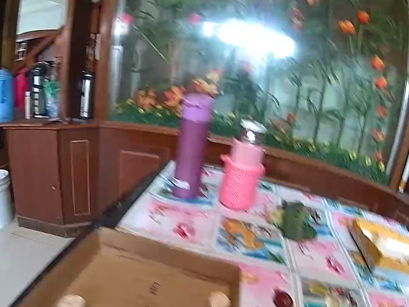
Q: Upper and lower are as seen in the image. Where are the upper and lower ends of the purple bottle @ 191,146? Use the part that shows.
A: 198,93 and 184,199
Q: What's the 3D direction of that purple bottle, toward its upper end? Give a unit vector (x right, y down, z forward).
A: [0.16, -0.95, -0.25]
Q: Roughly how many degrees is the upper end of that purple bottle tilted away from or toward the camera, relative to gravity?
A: toward by 1 degree
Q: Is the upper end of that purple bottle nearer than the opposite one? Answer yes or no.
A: yes
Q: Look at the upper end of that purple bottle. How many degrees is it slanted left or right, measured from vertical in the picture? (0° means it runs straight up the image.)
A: right by 8 degrees
